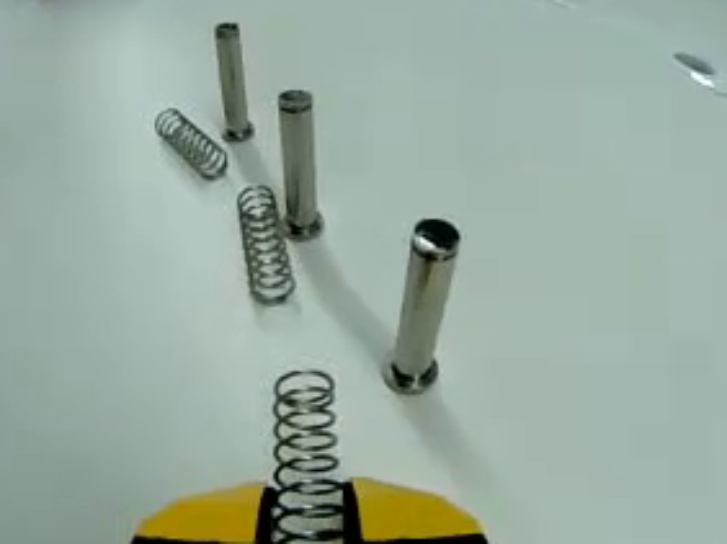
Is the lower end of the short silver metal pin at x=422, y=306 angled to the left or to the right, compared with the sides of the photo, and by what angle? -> 10 degrees left
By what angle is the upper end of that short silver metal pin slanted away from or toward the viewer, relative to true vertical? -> 0 degrees
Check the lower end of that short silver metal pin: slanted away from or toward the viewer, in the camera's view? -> away
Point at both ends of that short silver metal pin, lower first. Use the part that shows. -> x=406, y=394 and x=436, y=219
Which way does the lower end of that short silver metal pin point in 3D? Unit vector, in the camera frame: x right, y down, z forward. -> [-0.03, 0.69, 0.72]
